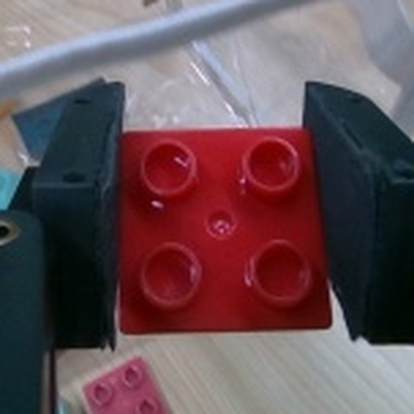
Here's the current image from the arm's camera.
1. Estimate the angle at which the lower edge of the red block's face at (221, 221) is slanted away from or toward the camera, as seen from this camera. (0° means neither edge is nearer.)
toward the camera by 11°
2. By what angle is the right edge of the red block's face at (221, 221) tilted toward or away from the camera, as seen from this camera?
away from the camera by 2°
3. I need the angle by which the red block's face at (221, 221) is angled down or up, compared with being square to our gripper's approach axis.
up by 42°
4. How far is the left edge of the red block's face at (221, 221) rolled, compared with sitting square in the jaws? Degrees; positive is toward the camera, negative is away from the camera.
-3
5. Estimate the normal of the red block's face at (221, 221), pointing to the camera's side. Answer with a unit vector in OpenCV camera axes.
[0.02, -0.22, -0.98]
